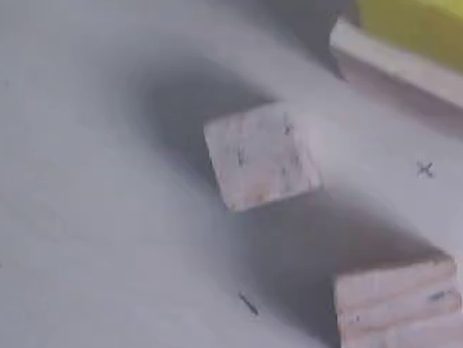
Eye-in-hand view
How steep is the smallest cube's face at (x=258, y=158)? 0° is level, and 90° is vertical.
2 deg
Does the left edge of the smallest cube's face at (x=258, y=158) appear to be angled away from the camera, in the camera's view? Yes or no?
Yes
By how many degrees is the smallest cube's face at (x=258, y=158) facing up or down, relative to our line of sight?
5 deg up
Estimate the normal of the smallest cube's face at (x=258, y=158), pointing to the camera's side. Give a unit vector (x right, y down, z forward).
(-0.24, -0.06, -0.97)
